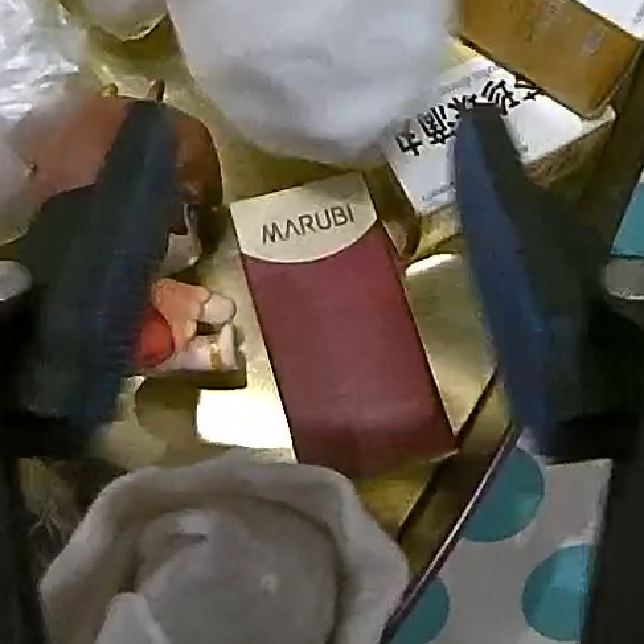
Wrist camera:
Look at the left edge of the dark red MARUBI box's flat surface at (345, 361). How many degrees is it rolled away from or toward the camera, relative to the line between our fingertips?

0°

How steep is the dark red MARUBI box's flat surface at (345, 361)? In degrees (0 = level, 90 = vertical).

1°

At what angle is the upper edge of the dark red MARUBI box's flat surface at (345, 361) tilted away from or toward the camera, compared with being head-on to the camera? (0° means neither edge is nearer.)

away by 10°

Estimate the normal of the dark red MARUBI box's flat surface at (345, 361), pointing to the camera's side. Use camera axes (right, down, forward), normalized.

(0.02, -0.21, -0.98)

